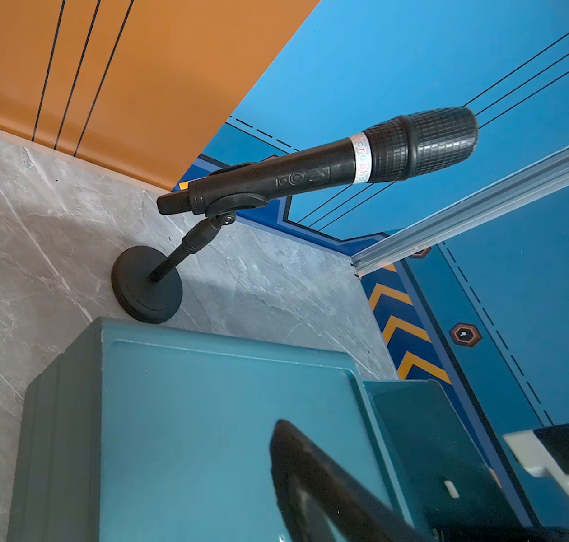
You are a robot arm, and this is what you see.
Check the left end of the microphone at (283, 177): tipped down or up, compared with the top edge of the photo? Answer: down
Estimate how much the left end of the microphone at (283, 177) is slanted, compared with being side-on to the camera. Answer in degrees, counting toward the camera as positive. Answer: 4
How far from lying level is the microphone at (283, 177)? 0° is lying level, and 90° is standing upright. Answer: 51 deg
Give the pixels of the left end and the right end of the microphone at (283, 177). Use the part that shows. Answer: (157, 207) and (478, 130)
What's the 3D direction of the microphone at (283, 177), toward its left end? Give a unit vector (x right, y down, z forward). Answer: x=-0.99, y=0.13, z=-0.03
